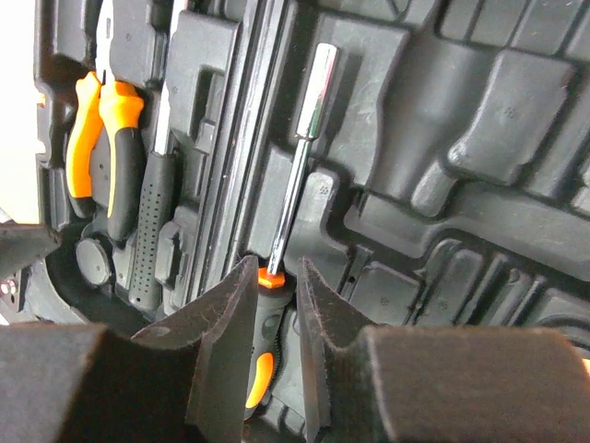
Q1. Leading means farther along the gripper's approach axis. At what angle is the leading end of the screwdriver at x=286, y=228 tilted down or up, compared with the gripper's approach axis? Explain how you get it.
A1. Ends: upper x=323, y=42; lower x=249, y=419
Axis, lower to upper (right, down, forward): (0.19, -0.92, -0.35)
Fingers: (0.00, -0.77, 0.64)
Result: 61 degrees up

